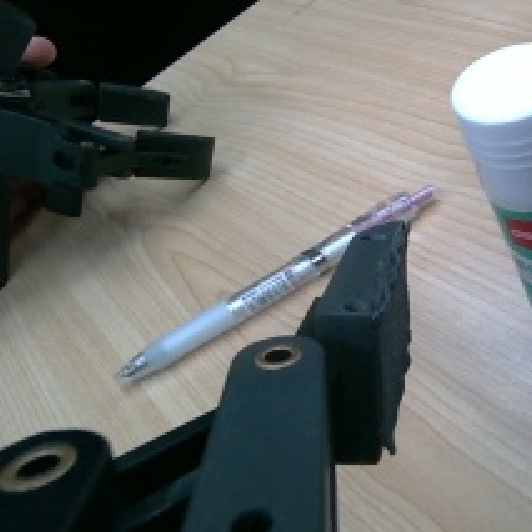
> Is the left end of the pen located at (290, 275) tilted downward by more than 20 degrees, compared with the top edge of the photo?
yes
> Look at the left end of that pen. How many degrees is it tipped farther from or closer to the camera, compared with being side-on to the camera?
12 degrees farther from the camera
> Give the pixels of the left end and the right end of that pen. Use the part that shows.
(121, 382) and (432, 184)
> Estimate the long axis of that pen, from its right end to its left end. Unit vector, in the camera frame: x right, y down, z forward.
[-0.81, 0.54, 0.22]
